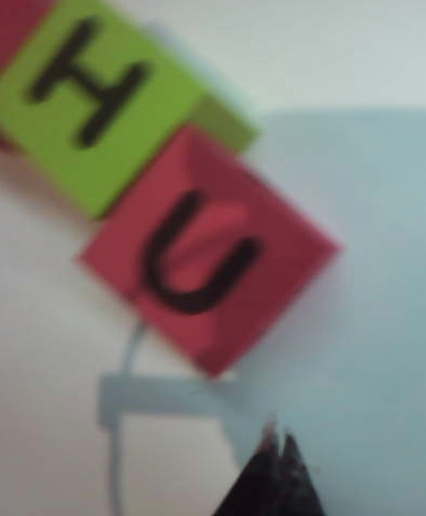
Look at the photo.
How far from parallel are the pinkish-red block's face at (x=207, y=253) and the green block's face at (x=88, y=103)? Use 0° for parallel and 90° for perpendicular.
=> 1°
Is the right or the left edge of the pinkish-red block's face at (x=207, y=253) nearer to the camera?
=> the right edge
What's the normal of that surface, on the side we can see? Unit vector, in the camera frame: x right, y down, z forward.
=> (-0.37, 0.00, -0.93)
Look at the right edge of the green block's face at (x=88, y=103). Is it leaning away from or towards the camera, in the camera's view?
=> towards the camera
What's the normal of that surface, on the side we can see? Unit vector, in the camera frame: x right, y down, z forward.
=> (-0.35, -0.01, -0.94)
